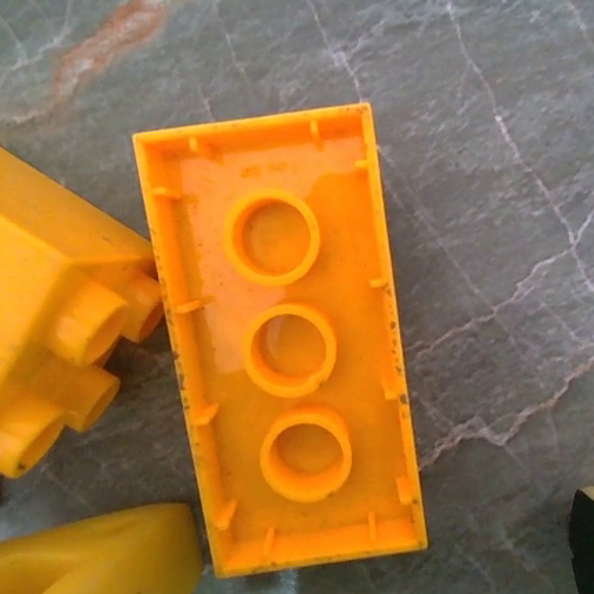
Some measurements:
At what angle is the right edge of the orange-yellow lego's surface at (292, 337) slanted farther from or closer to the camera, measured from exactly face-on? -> 5 deg closer
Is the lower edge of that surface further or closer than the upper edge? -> Further
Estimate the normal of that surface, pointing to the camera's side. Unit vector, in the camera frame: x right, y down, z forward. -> (-0.08, 0.09, -0.99)
